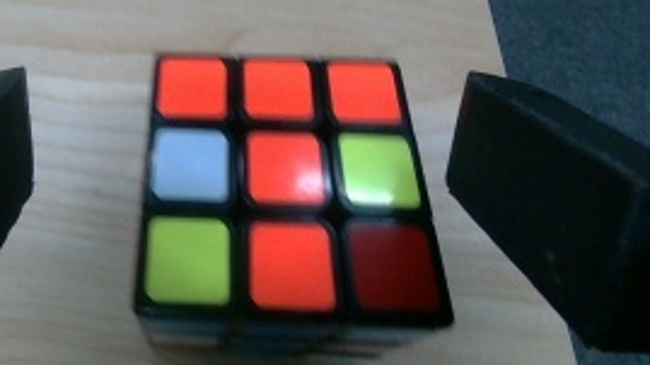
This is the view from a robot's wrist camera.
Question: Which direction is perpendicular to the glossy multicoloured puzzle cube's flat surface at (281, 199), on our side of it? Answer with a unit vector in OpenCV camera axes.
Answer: x=0.19, y=-0.35, z=-0.92

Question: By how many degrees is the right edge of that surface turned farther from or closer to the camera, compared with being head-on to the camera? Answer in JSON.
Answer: {"direction": "farther", "degrees": 7}

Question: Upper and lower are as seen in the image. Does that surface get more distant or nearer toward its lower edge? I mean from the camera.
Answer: Nearer.

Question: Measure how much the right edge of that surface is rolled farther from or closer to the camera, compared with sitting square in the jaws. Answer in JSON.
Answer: {"direction": "closer", "degrees": 3}

